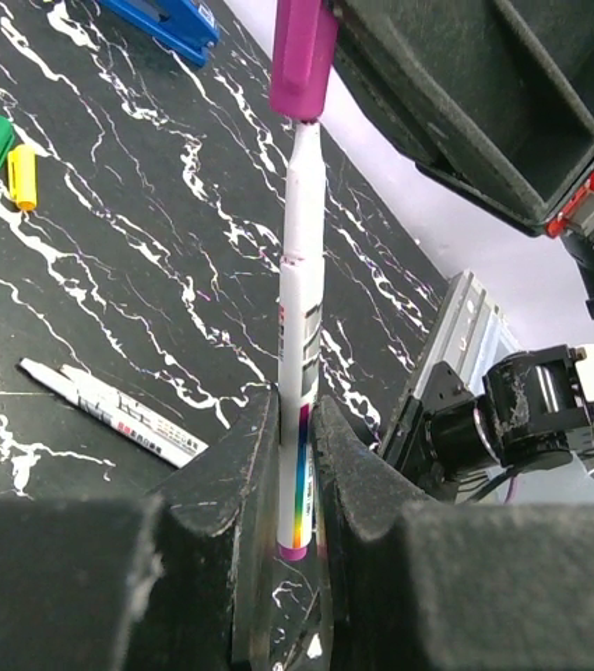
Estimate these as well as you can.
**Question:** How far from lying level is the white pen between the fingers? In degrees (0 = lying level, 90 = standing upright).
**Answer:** 44°.

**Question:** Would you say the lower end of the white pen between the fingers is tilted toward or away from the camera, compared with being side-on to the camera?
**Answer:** Away.

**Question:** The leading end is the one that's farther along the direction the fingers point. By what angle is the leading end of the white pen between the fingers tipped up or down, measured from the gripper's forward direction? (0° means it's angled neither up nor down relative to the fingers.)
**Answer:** 70° up.

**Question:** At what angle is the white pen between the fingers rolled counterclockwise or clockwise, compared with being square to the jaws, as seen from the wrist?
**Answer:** 2° clockwise.

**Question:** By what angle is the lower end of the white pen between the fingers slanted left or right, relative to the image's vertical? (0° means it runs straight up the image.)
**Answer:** 2° left.

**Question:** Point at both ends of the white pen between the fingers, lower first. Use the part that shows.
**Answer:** x=290, y=559 and x=308, y=123

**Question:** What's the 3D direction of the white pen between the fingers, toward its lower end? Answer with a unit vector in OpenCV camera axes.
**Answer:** [-0.03, 0.87, 0.49]

